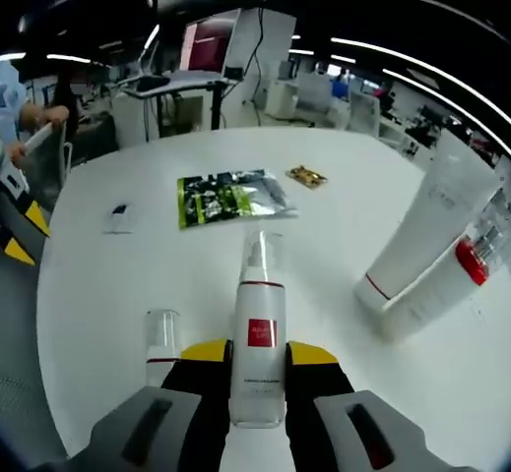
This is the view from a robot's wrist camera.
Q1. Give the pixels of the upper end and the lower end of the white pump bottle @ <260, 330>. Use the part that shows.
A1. <260, 231> and <258, 427>

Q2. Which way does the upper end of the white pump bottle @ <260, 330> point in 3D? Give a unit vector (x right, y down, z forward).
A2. (0.02, -0.75, 0.66)

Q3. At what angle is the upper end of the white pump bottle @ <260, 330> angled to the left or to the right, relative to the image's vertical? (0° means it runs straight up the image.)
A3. to the right by 1°

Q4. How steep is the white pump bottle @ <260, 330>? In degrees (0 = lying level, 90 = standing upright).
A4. 2°

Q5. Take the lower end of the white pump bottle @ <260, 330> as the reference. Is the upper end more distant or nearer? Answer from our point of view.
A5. more distant

